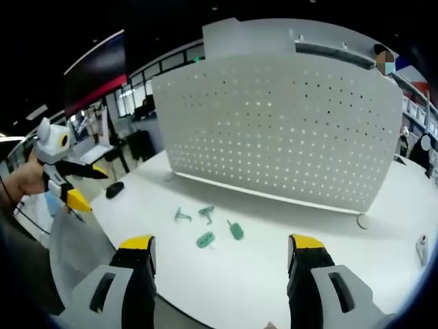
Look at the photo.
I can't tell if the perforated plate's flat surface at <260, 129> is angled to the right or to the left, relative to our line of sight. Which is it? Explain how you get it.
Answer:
Normal (right, down, forward): (-0.47, 0.48, -0.74)
Result: To the left.
